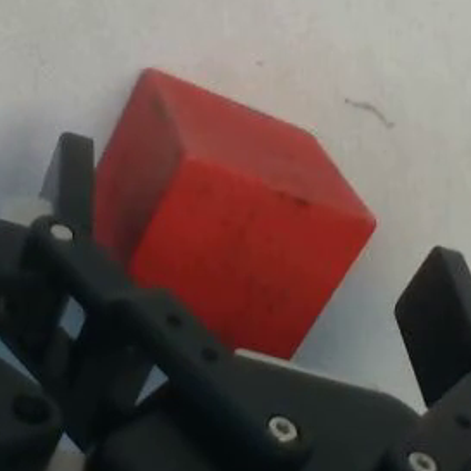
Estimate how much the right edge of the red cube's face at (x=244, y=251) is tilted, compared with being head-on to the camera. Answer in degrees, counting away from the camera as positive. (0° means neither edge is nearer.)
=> 19
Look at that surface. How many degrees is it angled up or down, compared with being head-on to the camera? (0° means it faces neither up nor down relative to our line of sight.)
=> 30° down
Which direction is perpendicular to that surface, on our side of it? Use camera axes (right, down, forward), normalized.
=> [0.28, 0.47, -0.84]
